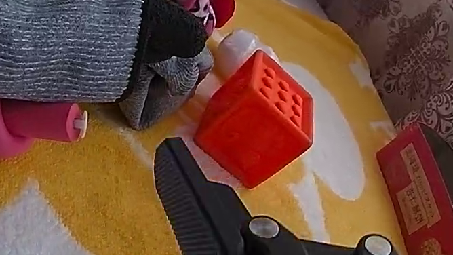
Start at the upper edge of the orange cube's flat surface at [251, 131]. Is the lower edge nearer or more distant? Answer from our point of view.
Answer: more distant
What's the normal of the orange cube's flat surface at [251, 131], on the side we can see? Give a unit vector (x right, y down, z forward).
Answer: x=-0.16, y=0.54, z=-0.83
